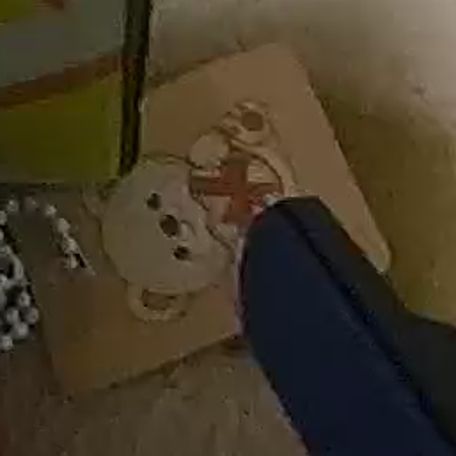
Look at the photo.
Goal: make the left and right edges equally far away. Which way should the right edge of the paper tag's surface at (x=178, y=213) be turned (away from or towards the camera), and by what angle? Turn it 3 degrees towards the camera.
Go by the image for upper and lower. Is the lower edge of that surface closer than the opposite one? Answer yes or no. Yes.
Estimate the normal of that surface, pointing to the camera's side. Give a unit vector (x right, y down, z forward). x=0.09, y=-0.28, z=-0.95
